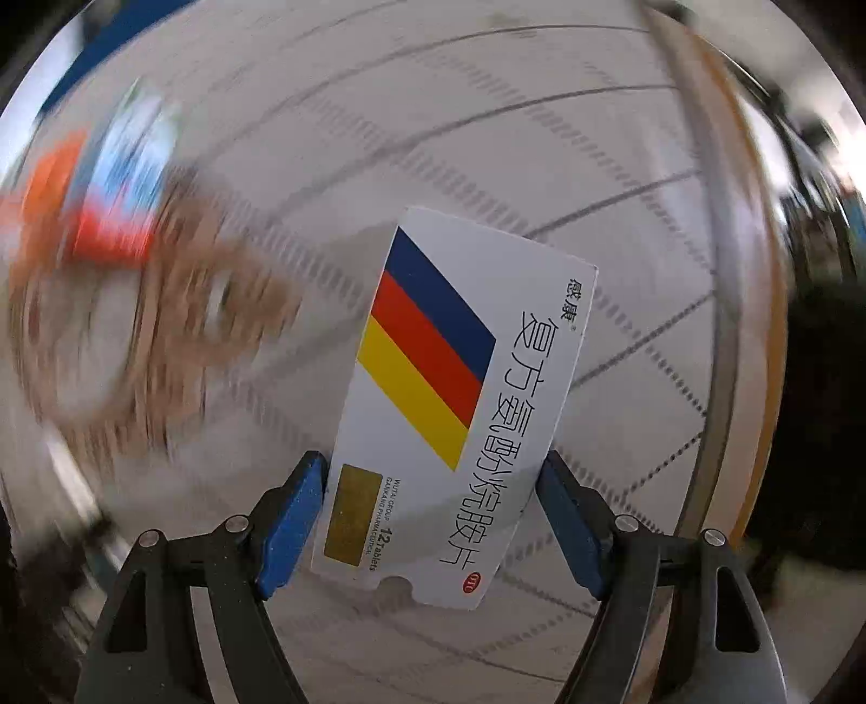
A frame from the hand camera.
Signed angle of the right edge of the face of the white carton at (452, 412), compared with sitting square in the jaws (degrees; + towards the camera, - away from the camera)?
1
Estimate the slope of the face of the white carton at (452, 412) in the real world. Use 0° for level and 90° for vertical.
2°
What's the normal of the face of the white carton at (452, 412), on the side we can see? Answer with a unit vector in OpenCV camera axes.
[-0.01, 0.03, -1.00]
